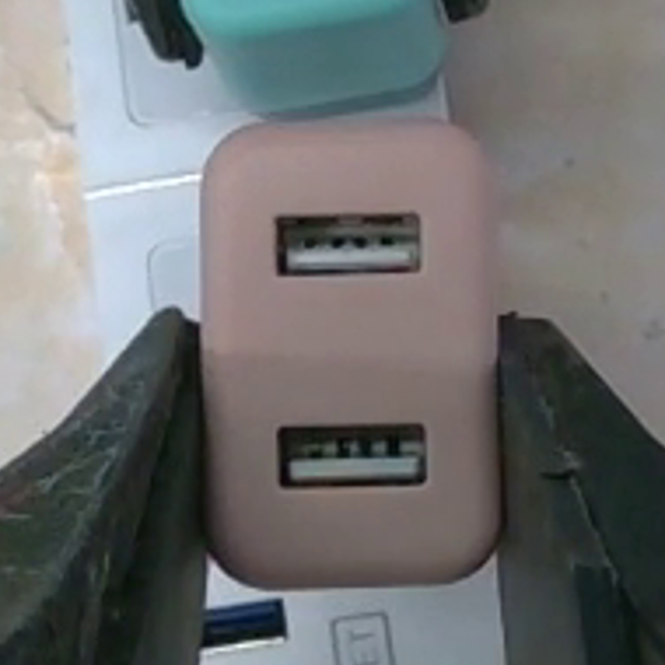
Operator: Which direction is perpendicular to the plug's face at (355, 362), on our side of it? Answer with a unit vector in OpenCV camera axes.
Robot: x=-0.02, y=-0.03, z=-1.00
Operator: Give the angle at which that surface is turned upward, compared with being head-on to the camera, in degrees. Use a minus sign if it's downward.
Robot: 1
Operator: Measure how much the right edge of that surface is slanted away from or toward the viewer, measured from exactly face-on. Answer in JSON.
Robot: {"direction": "none", "degrees": 0}
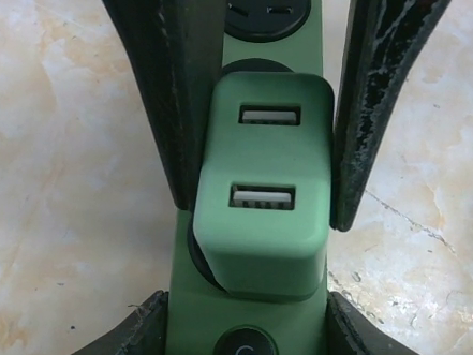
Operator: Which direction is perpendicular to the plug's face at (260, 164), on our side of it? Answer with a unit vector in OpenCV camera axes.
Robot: x=-0.07, y=-0.46, z=-0.89
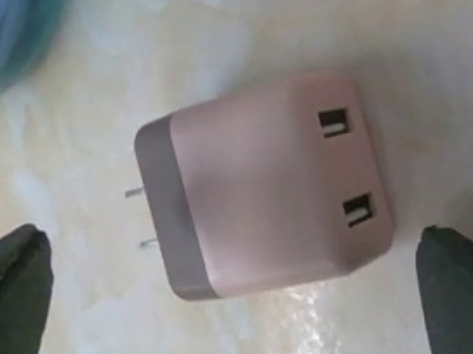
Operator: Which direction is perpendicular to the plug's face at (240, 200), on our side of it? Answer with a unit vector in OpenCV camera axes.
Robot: x=-0.55, y=0.15, z=-0.82
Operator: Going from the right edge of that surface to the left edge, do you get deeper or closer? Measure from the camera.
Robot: Deeper
